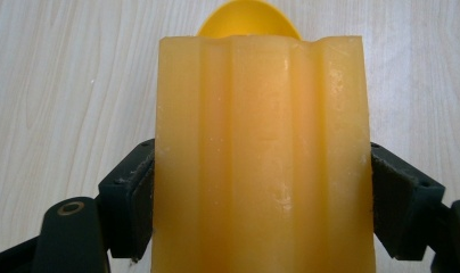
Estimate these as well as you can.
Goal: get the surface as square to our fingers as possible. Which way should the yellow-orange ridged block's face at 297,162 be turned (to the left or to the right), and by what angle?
Turn it to the left by 5 degrees

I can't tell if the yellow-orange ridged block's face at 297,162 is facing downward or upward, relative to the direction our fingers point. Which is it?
Upward

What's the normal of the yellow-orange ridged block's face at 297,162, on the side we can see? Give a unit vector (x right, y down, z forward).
(0.06, -0.08, -1.00)

